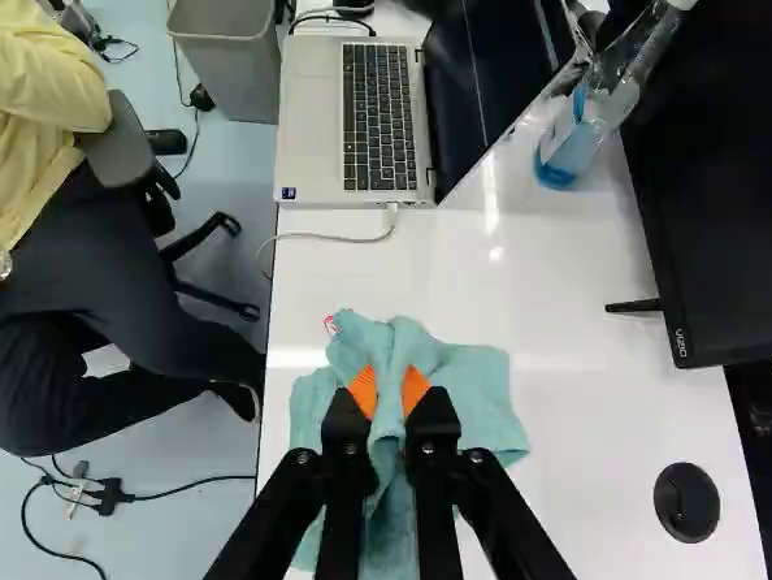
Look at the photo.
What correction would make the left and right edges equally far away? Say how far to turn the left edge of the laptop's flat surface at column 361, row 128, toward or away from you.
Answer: 0°
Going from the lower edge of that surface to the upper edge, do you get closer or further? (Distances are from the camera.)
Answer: further
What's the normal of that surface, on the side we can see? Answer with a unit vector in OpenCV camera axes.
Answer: (0.06, -0.35, -0.93)
